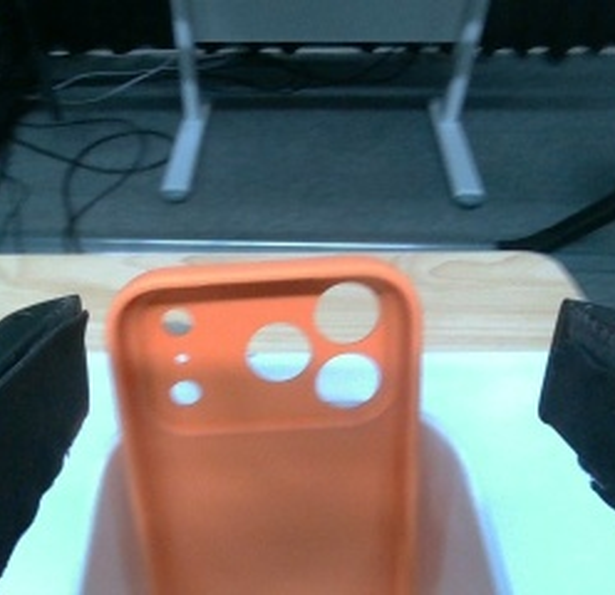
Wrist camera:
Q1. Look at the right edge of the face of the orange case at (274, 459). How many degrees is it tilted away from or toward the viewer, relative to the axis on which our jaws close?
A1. Away by 1 deg

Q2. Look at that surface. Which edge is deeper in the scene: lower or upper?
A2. Lower

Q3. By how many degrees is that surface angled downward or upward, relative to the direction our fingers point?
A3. 0 deg

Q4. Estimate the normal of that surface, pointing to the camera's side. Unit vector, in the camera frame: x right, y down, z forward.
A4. x=0.11, y=0.30, z=-0.95

